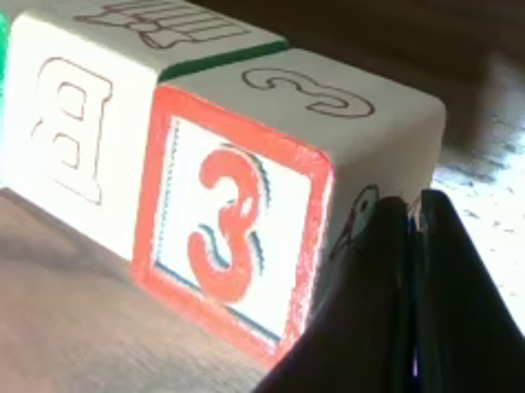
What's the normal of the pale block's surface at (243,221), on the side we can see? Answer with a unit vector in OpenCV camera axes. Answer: x=-0.60, y=0.25, z=-0.76
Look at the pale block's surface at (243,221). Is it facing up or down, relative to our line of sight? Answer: Down.
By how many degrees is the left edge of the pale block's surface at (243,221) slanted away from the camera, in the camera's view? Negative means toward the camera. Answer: 40
